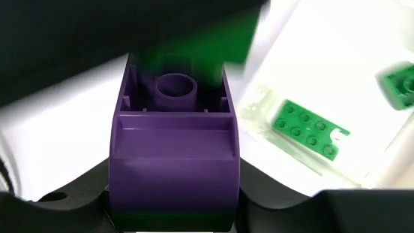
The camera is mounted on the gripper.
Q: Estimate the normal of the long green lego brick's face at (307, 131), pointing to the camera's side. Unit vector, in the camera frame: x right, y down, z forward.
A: x=-0.26, y=-0.08, z=-0.96
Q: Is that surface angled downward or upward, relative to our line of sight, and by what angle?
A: 2 deg upward
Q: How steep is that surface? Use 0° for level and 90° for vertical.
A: 3 deg
